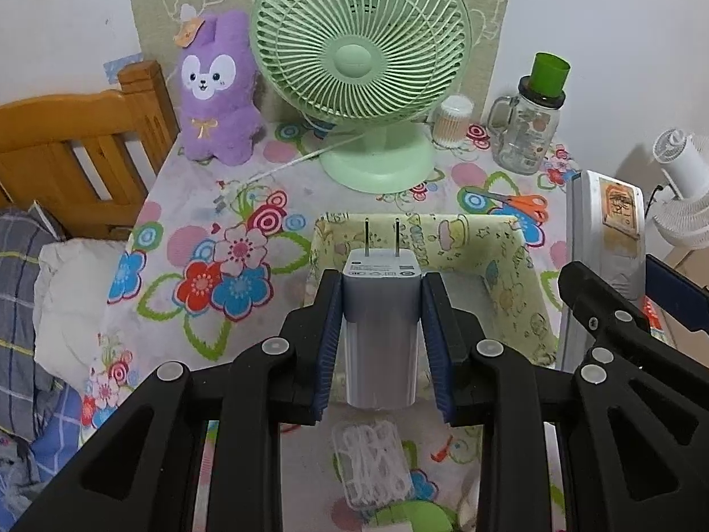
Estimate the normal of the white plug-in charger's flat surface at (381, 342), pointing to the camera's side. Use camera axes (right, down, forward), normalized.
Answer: x=-0.08, y=0.39, z=-0.92
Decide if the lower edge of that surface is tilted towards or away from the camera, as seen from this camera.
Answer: away
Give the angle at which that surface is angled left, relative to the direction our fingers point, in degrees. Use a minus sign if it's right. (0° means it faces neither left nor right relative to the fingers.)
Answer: 2
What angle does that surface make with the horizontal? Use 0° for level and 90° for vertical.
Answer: 55 degrees
